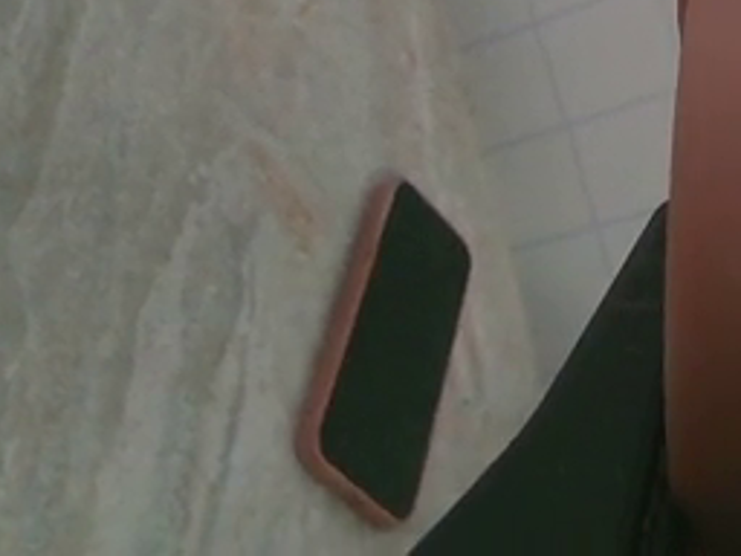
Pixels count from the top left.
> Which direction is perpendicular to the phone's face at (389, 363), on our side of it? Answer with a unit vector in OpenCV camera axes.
[0.78, -0.21, -0.59]
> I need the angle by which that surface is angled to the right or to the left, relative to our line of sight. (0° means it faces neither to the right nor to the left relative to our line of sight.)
To the right by 53°
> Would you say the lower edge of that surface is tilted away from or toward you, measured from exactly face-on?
Toward me
